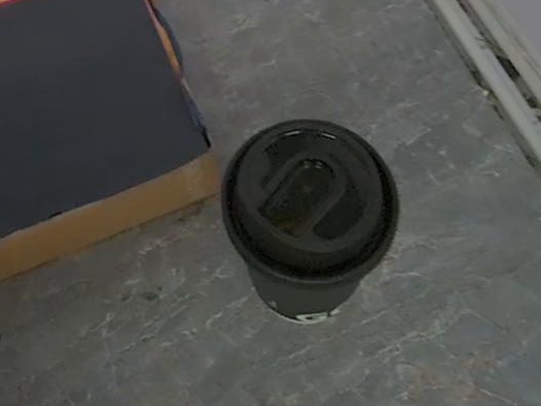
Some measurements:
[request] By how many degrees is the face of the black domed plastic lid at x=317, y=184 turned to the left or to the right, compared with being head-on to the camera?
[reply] 4° right
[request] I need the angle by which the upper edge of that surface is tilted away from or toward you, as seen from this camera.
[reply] 24° away
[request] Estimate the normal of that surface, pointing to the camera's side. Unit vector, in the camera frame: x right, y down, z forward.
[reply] x=0.01, y=-0.38, z=-0.92
